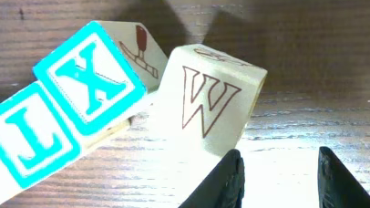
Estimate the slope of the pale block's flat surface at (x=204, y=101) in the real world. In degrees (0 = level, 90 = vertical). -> 4 deg.
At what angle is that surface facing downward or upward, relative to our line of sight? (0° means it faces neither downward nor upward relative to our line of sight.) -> Downward by 10 deg.
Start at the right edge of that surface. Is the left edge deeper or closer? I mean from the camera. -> Deeper.
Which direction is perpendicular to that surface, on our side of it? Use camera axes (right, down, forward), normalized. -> (-0.37, 0.17, -0.91)
